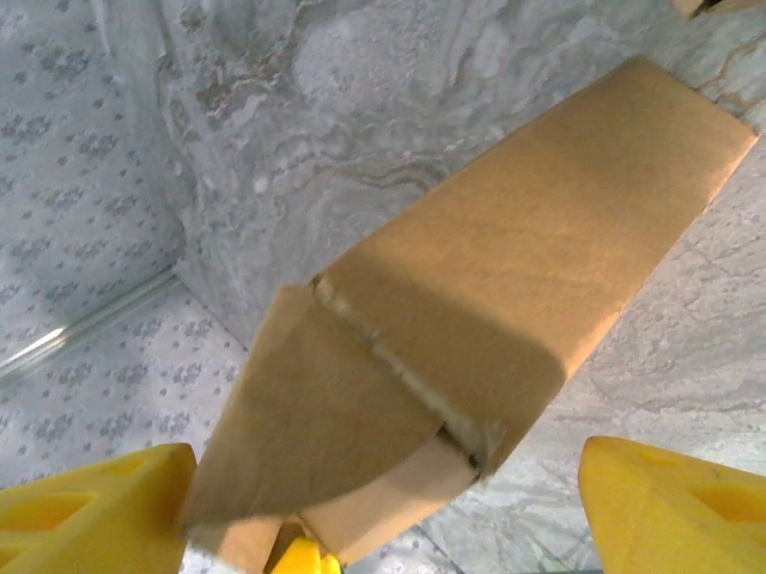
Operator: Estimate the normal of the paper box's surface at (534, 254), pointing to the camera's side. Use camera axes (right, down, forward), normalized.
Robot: (0.19, -0.50, -0.84)
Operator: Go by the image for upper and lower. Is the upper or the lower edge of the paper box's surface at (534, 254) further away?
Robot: upper
